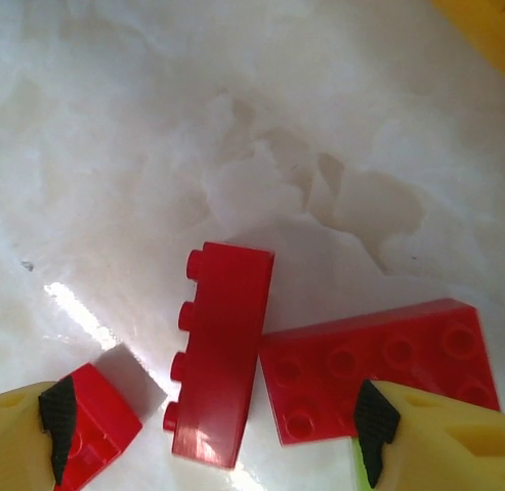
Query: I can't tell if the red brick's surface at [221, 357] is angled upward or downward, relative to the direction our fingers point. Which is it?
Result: upward
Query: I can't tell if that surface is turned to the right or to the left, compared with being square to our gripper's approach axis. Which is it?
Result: to the left
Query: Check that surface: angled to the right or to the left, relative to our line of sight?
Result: to the left
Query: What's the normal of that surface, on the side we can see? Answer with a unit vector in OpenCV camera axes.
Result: x=-0.10, y=0.01, z=-1.00
